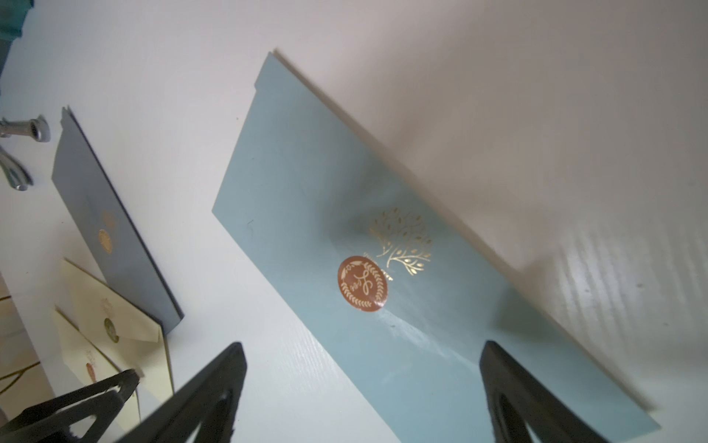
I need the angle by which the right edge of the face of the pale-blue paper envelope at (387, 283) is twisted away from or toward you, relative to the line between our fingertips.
Toward by 23°
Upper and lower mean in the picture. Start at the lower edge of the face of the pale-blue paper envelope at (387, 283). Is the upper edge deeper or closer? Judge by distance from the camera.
Closer
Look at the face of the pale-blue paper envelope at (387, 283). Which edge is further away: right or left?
Left
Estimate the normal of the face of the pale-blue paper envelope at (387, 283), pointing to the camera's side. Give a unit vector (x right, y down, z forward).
[-0.42, 0.21, -0.88]
